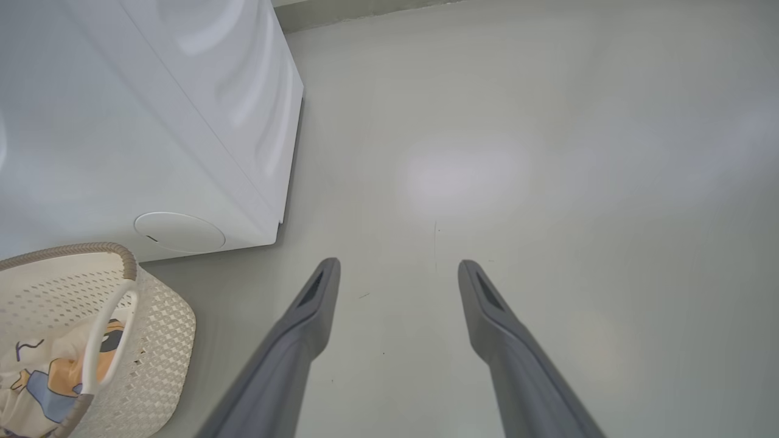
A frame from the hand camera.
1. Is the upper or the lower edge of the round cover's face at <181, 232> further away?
lower
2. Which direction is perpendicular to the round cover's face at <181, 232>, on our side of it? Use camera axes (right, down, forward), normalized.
x=0.08, y=0.84, z=-0.54
